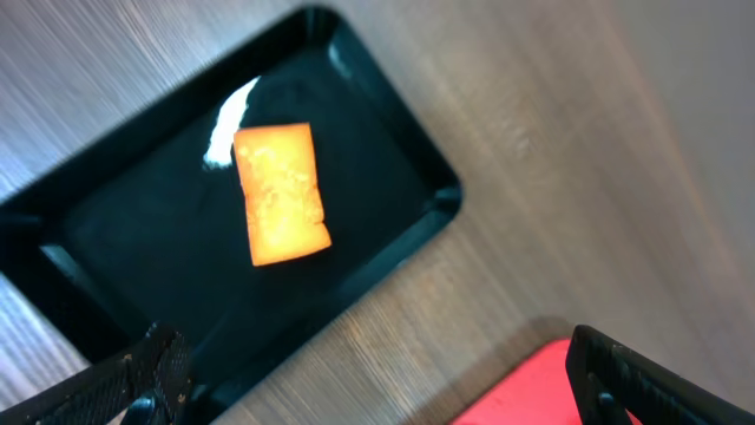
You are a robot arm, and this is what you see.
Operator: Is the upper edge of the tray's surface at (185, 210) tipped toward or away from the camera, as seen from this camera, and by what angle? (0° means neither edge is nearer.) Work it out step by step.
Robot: Normal (right, down, forward): [0.21, 0.00, -0.98]
Result: 0 deg.
